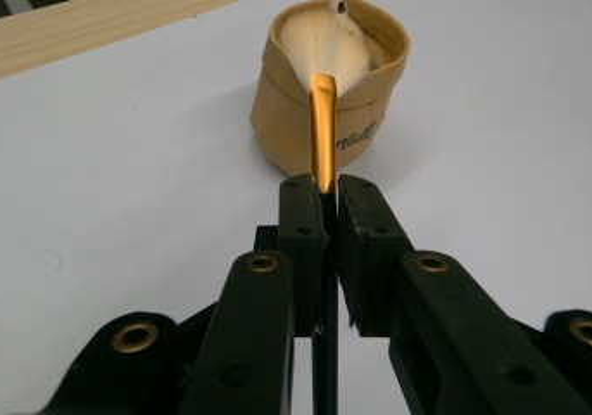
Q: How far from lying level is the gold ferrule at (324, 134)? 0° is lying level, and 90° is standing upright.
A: 26°
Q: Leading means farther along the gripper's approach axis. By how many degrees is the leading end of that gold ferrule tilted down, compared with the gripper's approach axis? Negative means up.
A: -68
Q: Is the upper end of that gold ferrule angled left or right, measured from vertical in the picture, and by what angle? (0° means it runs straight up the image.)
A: left by 1°
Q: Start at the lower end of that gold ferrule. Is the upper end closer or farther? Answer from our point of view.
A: farther
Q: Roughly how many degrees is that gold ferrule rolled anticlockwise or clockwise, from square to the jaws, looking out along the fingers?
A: anticlockwise by 1°
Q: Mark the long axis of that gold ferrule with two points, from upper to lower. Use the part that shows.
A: (323, 73) and (325, 193)
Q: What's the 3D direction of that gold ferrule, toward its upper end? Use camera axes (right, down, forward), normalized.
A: x=-0.01, y=-1.00, z=0.09
